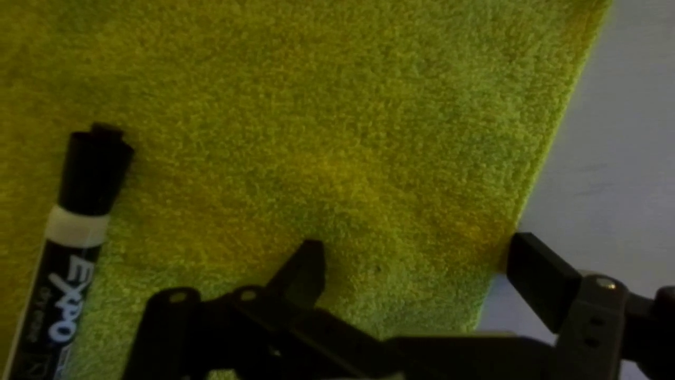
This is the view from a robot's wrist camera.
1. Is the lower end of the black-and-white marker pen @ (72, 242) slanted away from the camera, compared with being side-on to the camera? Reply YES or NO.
YES
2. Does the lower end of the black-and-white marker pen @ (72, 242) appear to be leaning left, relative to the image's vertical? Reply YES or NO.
YES
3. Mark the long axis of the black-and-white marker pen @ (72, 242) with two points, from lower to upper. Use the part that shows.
(32, 379) and (106, 124)
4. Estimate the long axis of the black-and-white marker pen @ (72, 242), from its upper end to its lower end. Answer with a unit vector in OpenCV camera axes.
[-0.32, 0.94, 0.07]
